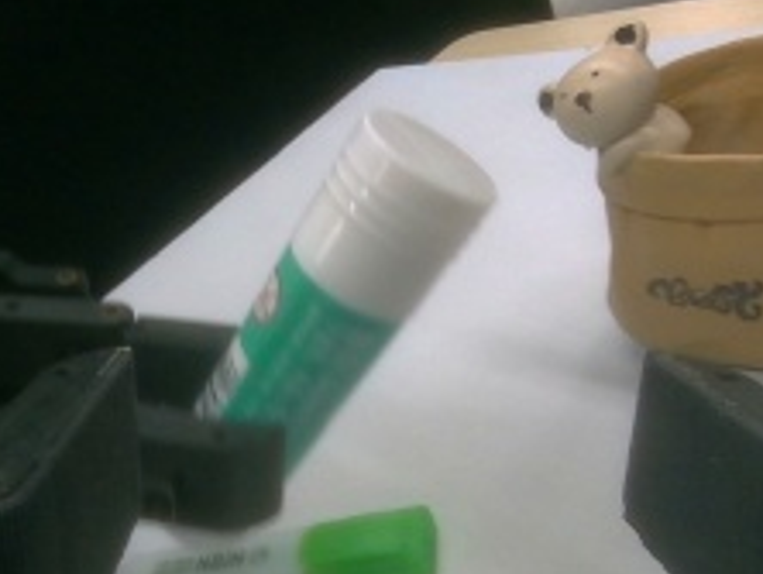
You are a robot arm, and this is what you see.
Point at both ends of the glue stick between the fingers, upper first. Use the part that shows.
<446, 140> and <237, 442>
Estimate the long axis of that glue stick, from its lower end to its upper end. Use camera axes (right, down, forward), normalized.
(0.53, -0.73, -0.42)
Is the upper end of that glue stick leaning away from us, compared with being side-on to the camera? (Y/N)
N
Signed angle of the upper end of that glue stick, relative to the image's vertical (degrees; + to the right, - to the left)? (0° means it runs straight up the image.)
35
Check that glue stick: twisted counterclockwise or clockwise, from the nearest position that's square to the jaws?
CW
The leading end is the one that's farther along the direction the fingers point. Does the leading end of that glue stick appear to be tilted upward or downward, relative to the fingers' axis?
down
